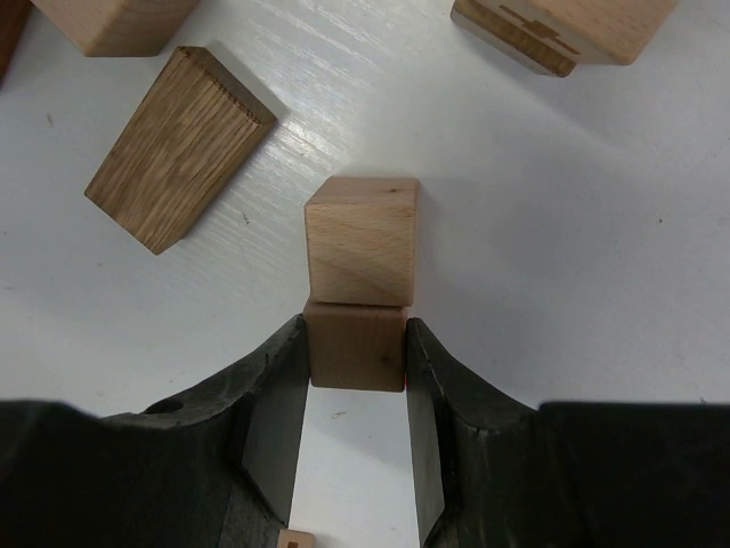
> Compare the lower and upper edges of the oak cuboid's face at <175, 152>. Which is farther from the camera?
lower
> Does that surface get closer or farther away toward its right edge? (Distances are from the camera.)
closer
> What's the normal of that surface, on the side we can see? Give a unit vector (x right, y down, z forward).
(-0.14, 0.42, -0.90)
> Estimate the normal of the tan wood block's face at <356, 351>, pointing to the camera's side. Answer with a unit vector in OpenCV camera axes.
(-0.16, 0.42, -0.89)
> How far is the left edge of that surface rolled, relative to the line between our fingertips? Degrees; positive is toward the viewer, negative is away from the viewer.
-7
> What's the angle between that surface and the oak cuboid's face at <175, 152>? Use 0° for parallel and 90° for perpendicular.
1 degree
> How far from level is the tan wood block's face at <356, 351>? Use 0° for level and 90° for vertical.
1 degree
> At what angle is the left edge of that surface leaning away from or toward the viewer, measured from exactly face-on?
away by 12 degrees
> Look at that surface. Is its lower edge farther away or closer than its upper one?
farther away
